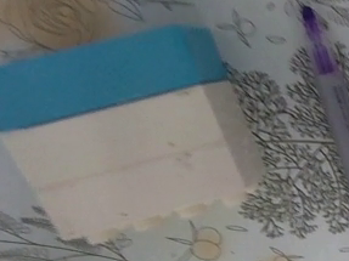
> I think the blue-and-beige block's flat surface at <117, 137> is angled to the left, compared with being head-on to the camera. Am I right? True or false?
True.
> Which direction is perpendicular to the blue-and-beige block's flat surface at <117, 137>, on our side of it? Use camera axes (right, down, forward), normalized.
x=-0.35, y=0.16, z=-0.92
